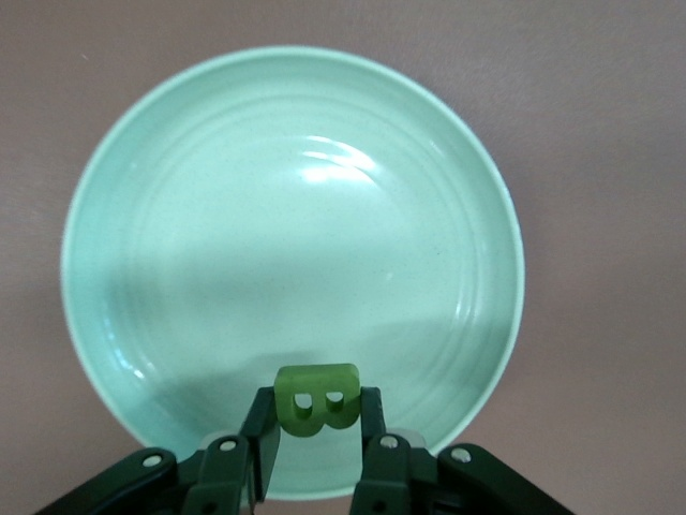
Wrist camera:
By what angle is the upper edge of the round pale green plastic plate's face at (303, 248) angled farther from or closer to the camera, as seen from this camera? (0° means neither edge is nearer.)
closer to the camera by 6°
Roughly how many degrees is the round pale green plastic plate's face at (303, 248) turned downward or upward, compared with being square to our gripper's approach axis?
downward by 1°
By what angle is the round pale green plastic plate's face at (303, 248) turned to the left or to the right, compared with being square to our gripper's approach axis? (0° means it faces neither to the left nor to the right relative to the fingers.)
0°
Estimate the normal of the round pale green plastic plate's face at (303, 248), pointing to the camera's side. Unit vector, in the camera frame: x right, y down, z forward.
[0.01, 0.13, -0.99]
